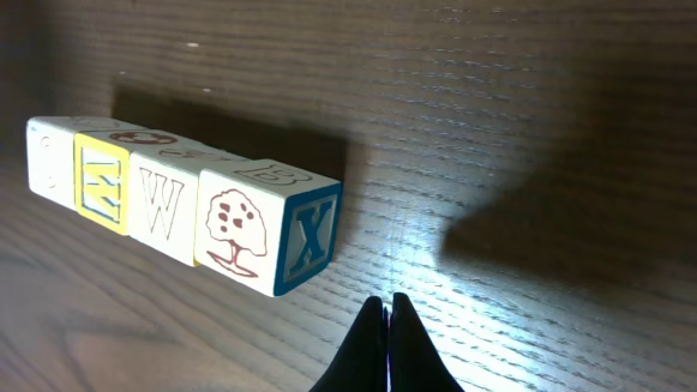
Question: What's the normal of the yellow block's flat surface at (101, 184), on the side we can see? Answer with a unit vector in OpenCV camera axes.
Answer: x=-0.49, y=0.18, z=-0.85

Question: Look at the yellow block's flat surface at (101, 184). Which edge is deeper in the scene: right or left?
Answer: Left.

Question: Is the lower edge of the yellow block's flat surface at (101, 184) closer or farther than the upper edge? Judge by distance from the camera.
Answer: Farther.

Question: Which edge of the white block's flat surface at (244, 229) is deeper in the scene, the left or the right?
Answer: Left.

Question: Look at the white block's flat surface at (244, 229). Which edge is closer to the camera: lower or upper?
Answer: Upper.

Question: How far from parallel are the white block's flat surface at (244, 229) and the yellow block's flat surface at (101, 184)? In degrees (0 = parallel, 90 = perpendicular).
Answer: 2°.

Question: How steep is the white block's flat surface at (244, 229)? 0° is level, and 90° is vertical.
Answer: 1°.

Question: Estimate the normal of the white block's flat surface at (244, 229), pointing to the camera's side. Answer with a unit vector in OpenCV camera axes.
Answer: x=-0.47, y=0.17, z=-0.86

